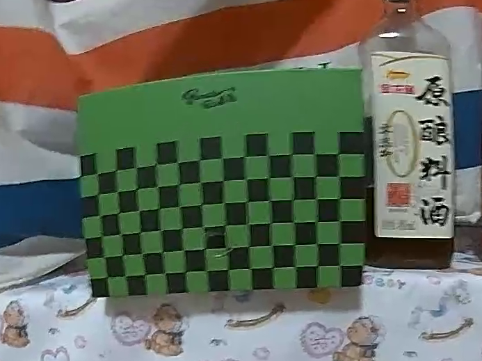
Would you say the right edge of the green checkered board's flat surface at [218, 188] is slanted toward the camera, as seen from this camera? Yes
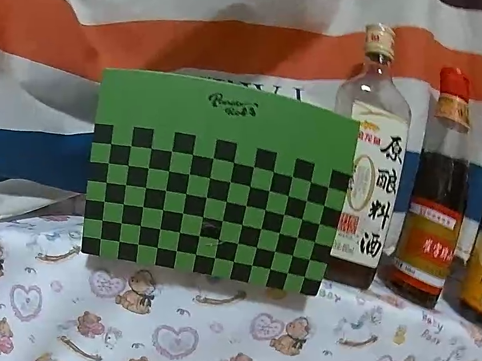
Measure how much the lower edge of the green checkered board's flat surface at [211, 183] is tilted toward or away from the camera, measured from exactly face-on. 5 deg away from the camera
